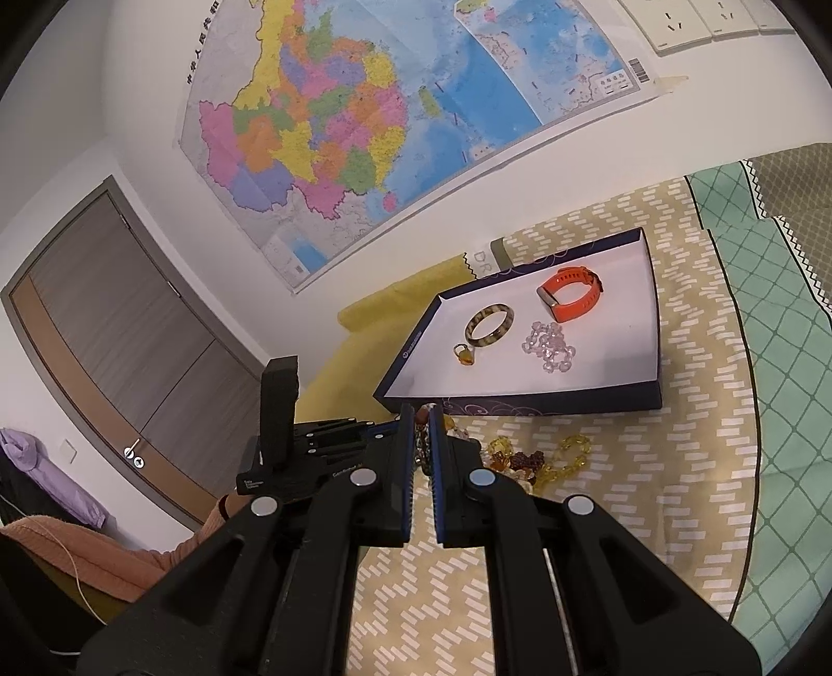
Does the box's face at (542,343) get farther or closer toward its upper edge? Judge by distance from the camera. Farther.
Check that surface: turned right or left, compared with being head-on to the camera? Left.
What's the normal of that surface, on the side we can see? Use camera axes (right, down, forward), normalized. (-0.63, -0.65, -0.42)
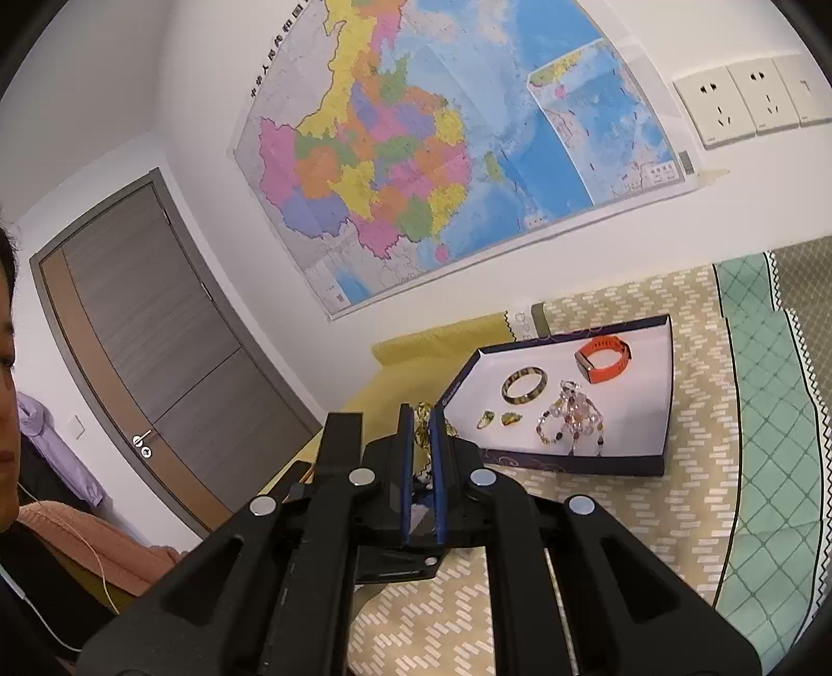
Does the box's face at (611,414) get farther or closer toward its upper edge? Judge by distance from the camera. Farther.
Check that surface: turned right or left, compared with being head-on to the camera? Left.
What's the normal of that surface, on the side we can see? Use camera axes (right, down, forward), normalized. (-0.56, -0.76, -0.32)
